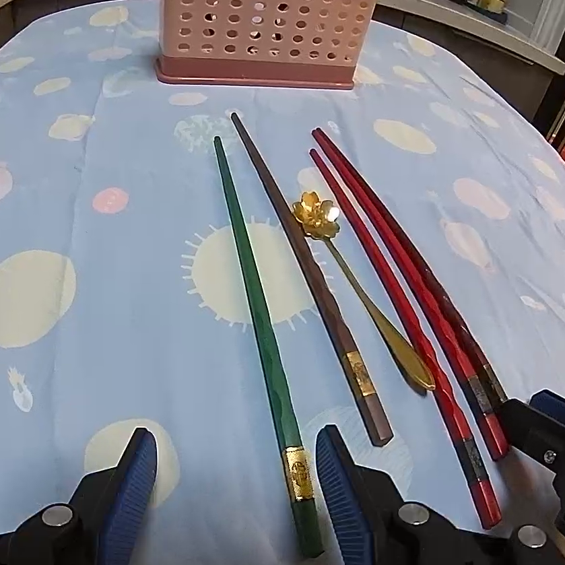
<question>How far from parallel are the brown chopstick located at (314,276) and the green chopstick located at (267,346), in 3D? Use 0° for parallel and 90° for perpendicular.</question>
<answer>5°</answer>
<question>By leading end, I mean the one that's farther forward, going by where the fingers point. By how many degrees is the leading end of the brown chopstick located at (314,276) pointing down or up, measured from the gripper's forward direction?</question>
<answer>42° up</answer>
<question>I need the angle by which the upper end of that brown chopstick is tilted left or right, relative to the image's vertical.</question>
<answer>25° left</answer>
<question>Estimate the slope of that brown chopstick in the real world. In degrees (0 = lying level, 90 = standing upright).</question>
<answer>0°</answer>
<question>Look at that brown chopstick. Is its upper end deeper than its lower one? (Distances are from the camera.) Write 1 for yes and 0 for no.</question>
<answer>1</answer>
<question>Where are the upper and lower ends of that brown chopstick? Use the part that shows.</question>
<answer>(232,113) and (384,445)</answer>
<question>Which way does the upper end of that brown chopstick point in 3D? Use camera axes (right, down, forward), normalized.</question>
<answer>(-0.30, -0.76, 0.57)</answer>
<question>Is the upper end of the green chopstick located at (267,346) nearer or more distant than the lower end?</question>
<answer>more distant</answer>
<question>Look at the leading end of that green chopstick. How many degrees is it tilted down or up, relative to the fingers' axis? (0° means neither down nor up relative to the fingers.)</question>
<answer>42° up</answer>
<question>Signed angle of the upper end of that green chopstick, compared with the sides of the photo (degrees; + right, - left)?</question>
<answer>-13</answer>
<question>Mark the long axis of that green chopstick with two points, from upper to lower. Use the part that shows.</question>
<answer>(215,136) and (314,557)</answer>
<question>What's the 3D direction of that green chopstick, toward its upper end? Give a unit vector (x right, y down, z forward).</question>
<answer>(-0.23, -0.77, 0.60)</answer>
